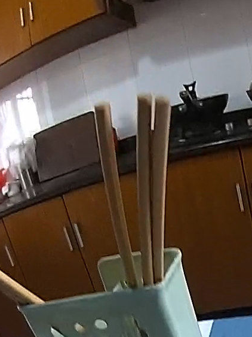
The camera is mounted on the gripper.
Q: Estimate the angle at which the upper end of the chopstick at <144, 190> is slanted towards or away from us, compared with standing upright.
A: Towards us by 26 deg.
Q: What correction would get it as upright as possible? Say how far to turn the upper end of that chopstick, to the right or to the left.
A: Turn it to the left by 12 deg.
